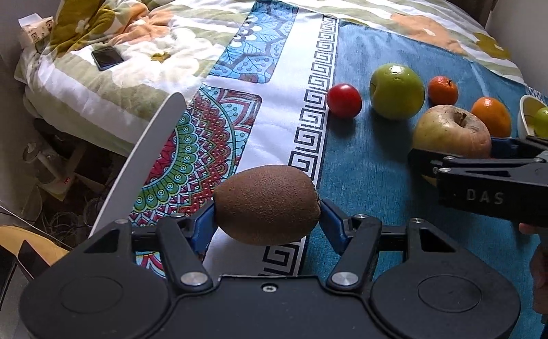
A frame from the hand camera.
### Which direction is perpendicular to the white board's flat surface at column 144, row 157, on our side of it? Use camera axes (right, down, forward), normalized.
[0.97, 0.24, -0.09]

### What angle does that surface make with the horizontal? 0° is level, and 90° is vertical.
89°

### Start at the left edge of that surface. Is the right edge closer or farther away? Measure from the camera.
farther away

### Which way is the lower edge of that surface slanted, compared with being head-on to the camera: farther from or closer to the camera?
farther

